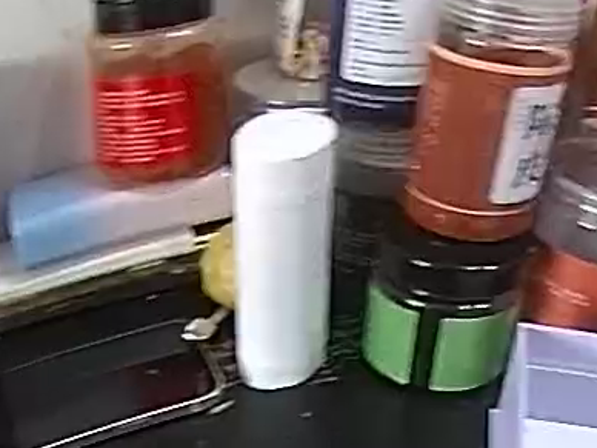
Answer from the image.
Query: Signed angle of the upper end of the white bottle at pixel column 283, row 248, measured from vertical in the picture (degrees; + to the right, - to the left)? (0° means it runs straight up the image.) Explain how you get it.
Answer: Ends: upper column 289, row 109; lower column 280, row 388
Result: 2
